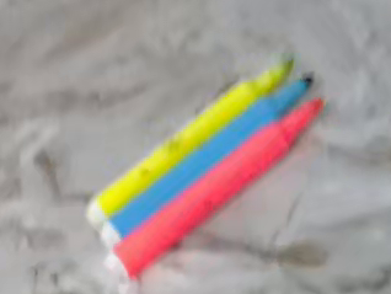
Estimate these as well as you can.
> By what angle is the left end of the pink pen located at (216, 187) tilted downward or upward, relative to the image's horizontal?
Downward by 39 degrees.
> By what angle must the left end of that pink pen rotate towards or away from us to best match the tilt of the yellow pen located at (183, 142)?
0 degrees.
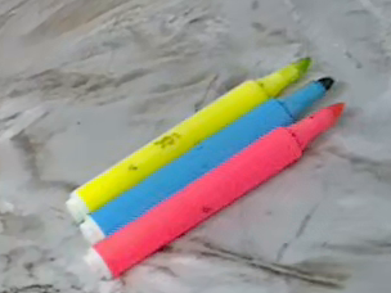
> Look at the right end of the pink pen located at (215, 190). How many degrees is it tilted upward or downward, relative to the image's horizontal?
Upward by 33 degrees.
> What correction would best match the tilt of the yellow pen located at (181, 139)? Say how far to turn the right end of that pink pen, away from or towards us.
0 degrees.
